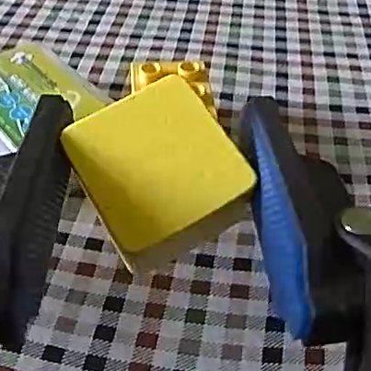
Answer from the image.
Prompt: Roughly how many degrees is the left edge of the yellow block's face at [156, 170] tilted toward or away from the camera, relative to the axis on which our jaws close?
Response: 3 degrees away

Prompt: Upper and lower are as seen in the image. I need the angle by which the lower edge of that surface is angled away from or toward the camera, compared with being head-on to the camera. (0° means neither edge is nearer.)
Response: 17 degrees toward

